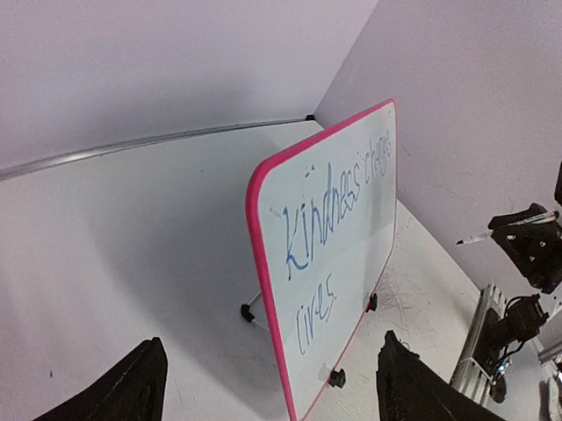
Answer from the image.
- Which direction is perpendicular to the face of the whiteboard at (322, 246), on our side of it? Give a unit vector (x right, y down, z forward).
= [0.85, 0.13, -0.51]
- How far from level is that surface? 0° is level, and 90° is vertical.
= 54 degrees
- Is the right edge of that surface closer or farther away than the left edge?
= farther away
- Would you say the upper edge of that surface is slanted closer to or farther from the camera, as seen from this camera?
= closer
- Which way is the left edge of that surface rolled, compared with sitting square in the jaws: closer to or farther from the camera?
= closer
